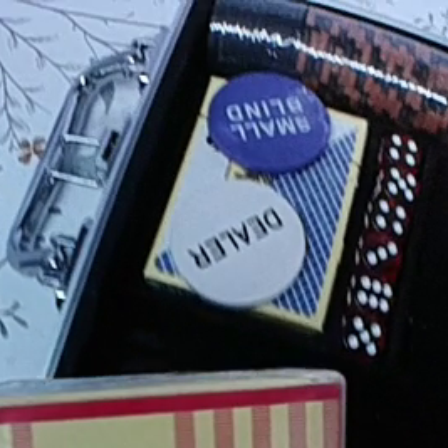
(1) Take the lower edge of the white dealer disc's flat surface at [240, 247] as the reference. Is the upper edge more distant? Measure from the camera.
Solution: yes
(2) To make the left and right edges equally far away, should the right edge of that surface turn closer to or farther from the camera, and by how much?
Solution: turn it closer to the camera by 4°
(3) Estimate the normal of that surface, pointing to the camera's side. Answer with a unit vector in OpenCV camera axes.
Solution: x=0.04, y=-0.41, z=-0.91
